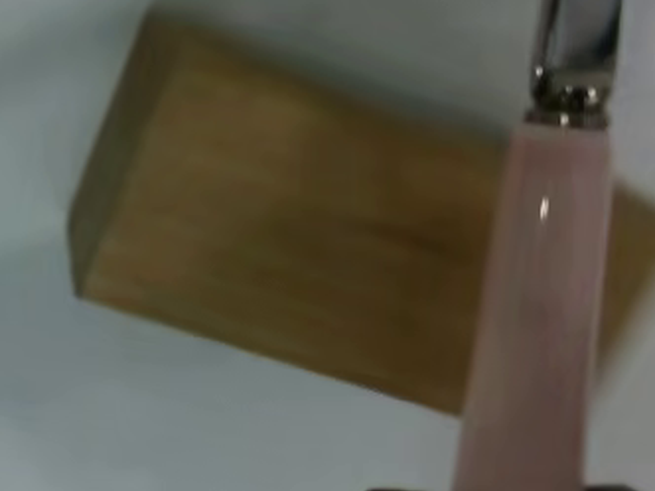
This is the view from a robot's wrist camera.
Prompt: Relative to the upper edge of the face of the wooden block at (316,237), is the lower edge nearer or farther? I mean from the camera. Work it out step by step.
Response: Normal (right, down, forward): (0.24, 0.29, -0.93)
Result: farther

